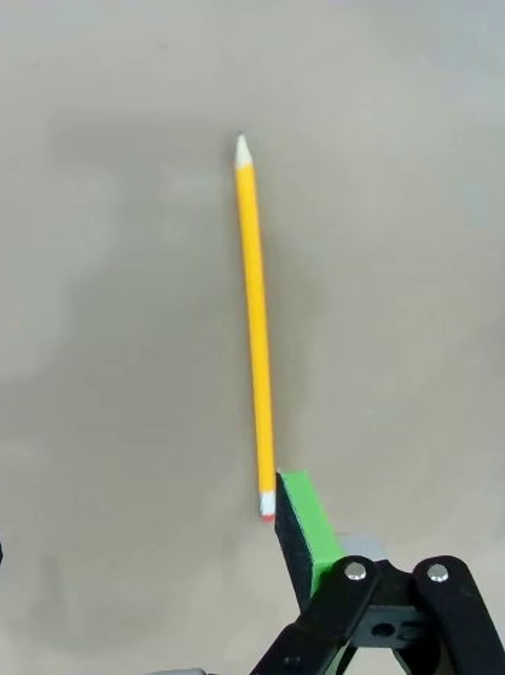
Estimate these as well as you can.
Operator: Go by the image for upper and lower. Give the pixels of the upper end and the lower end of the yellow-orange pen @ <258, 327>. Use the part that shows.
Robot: <238, 134> and <266, 520>
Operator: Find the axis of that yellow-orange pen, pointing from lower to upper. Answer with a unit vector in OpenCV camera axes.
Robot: (-0.07, -0.97, -0.24)
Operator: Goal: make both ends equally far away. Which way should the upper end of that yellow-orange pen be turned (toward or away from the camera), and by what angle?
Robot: turn it away from the camera by 15 degrees
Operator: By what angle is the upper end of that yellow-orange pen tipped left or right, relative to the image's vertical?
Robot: left by 4 degrees
